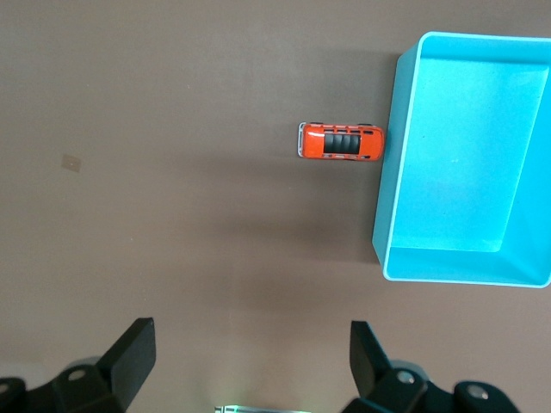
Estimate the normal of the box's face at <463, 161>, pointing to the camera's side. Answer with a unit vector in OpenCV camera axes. (-0.03, 0.28, -0.96)
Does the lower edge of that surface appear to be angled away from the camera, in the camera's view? yes
